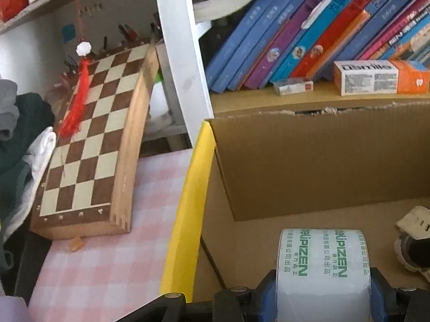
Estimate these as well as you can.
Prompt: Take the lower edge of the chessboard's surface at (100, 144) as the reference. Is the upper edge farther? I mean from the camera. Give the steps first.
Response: Normal (right, down, forward): (-0.26, -0.48, -0.84)
Result: yes

